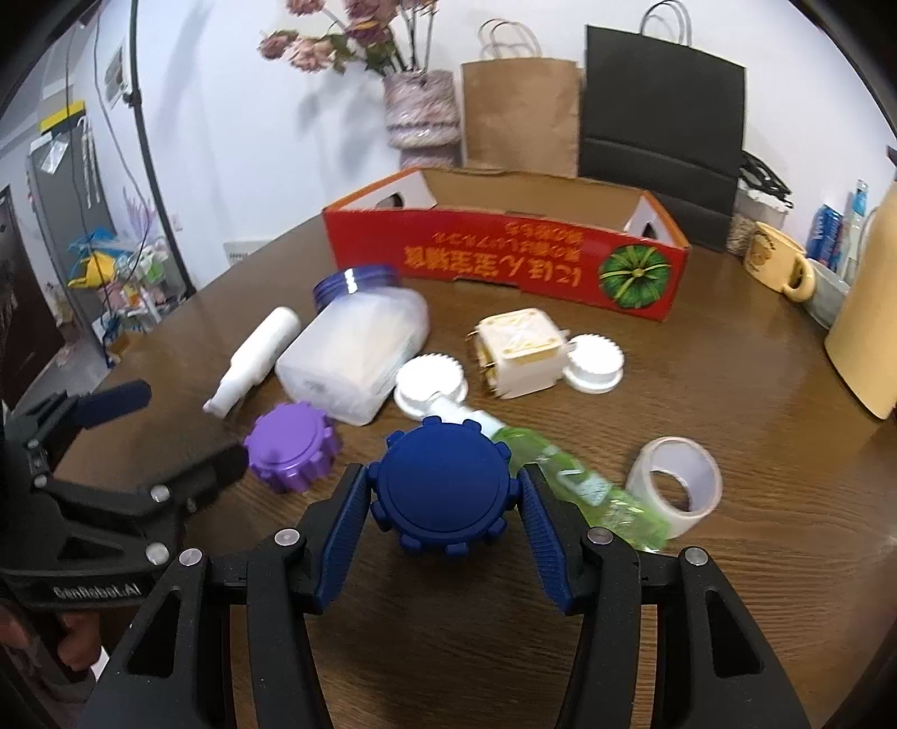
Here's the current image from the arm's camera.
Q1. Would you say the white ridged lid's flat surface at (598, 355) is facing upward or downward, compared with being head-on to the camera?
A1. Upward

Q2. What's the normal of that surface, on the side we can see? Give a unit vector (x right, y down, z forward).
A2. x=-0.06, y=-0.69, z=-0.73

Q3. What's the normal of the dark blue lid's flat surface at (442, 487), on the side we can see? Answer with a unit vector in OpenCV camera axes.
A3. x=0.02, y=-0.64, z=-0.77

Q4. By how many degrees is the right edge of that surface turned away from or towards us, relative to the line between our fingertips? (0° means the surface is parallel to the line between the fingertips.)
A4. 0 degrees

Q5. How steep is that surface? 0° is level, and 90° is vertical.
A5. 9 degrees

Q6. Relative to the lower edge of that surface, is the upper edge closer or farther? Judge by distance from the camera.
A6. Farther

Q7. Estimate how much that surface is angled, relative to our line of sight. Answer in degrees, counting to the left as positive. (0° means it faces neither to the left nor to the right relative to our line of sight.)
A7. 0

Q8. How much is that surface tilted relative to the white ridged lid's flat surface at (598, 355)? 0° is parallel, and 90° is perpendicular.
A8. 6 degrees

